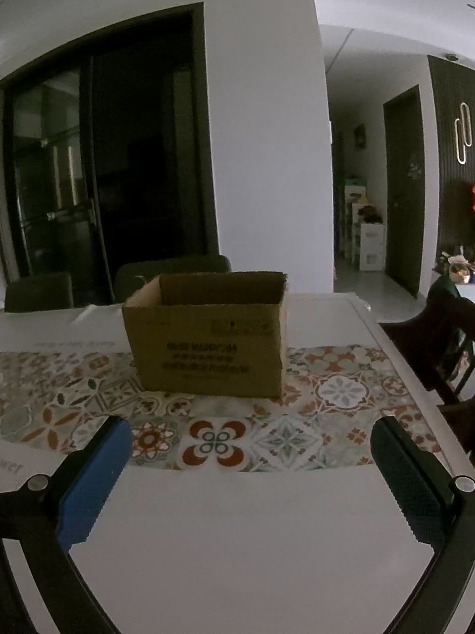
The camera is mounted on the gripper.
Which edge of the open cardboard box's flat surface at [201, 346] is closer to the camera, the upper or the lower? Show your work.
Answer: Normal (right, down, forward): [-0.19, 0.43, -0.88]
Result: Upper.
